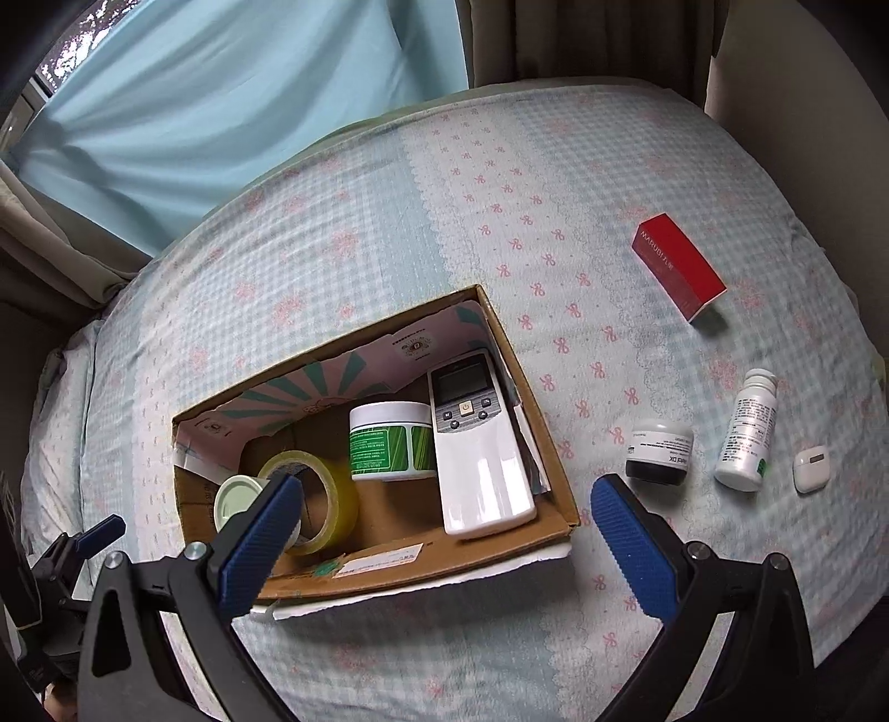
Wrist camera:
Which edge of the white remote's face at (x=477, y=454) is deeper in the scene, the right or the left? Left.
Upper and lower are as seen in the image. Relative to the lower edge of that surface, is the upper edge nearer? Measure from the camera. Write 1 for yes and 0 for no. 0
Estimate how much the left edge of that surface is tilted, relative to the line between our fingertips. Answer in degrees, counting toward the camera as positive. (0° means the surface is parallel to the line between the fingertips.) -21
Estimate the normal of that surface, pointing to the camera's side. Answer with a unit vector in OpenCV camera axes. (-0.36, -0.68, -0.64)
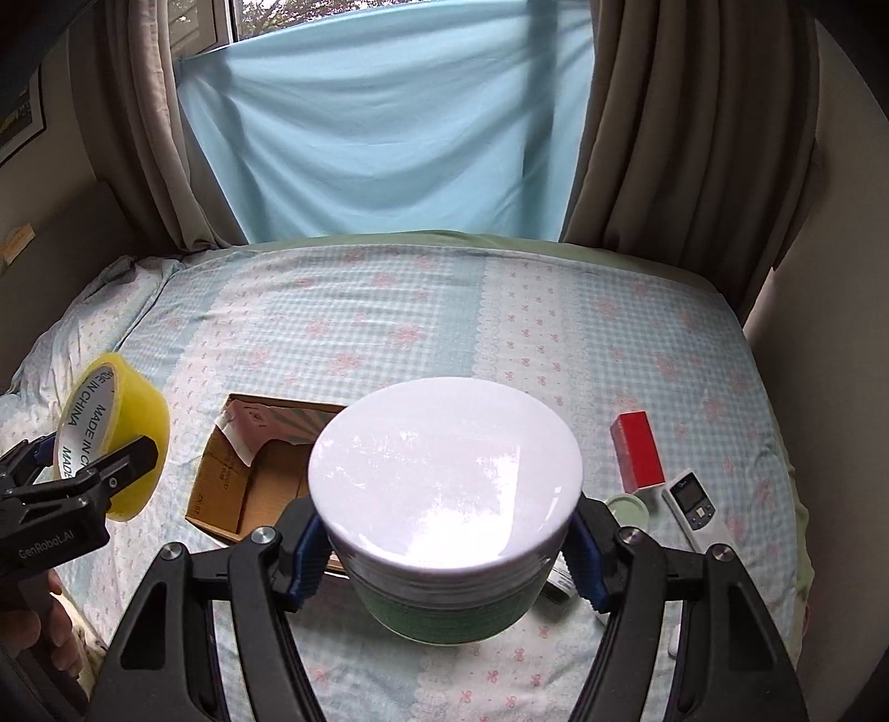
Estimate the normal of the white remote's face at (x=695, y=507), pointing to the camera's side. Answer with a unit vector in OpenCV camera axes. (-0.14, -0.63, -0.77)
